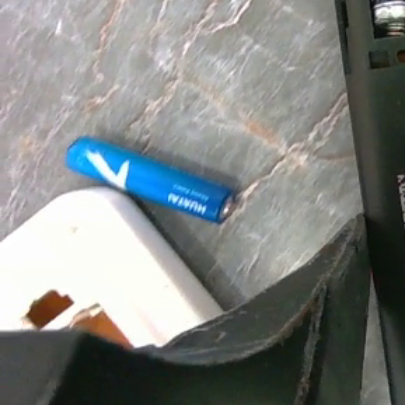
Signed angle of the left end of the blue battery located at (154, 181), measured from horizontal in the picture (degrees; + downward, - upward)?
-21
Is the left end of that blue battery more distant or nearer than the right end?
More distant.
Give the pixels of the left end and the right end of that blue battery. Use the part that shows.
(68, 148) and (231, 211)
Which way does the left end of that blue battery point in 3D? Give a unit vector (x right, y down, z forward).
[-0.86, -0.37, 0.35]
